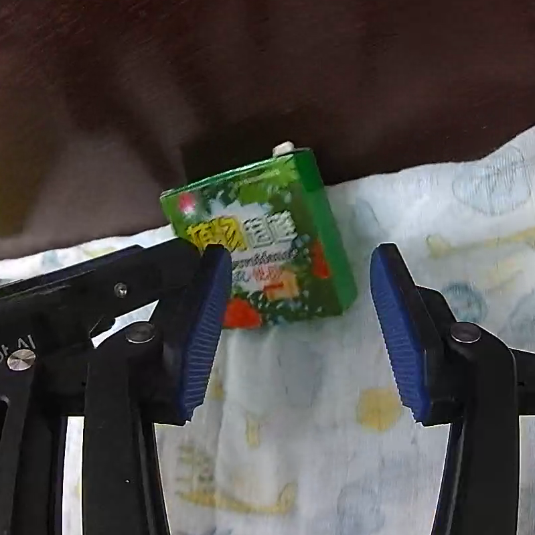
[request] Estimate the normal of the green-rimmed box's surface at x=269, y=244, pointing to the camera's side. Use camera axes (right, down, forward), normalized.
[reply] x=-0.36, y=0.37, z=-0.86
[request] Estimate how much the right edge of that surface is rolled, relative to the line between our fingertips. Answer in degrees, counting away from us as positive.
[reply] -17
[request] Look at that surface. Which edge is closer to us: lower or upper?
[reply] upper
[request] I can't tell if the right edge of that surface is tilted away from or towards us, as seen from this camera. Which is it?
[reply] towards
